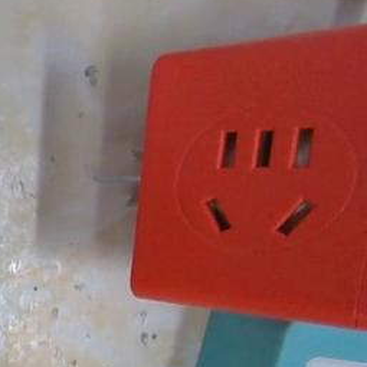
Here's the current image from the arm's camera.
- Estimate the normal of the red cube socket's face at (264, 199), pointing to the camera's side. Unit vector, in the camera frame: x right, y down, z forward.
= [-0.34, -0.02, -0.94]
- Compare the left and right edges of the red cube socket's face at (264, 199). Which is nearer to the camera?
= right
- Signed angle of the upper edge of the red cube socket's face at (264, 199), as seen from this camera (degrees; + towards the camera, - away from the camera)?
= 0
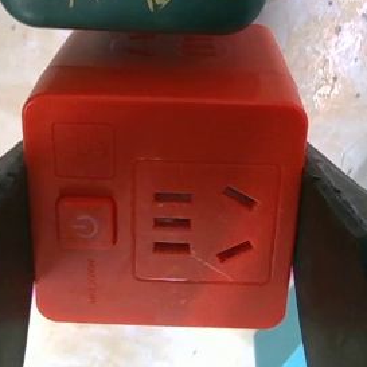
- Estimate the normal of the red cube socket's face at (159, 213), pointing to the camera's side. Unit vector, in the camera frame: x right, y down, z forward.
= [0.00, 0.50, -0.87]
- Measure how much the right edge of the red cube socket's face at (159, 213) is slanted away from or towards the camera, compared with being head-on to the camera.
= 3 degrees towards
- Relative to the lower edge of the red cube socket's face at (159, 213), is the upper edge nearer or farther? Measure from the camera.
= nearer
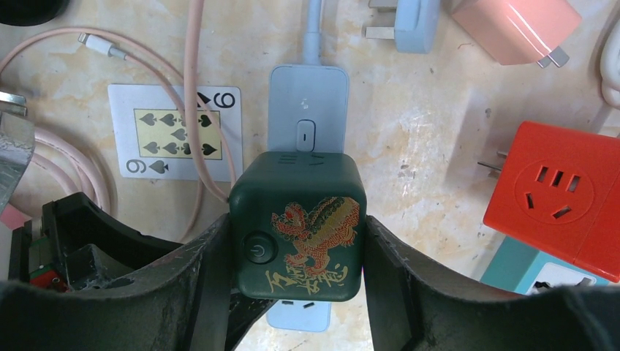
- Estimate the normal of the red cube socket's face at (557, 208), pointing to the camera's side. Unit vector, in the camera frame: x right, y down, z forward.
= [-0.77, 0.02, -0.64]
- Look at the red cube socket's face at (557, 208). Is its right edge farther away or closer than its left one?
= closer
